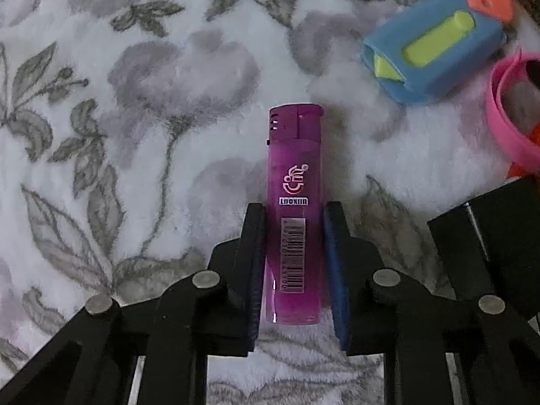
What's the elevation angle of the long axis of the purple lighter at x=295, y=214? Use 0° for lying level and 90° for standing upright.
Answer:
2°
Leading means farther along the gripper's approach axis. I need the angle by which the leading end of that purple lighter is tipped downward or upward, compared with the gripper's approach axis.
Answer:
60° upward
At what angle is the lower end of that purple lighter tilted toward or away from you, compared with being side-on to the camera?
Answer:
0°
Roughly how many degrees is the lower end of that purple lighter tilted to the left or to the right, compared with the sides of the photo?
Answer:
0°
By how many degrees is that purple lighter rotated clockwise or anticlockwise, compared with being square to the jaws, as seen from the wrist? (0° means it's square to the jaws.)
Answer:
1° anticlockwise
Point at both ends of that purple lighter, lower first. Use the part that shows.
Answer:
x=295, y=325 and x=294, y=103
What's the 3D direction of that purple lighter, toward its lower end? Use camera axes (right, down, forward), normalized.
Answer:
[0.00, 1.00, -0.03]
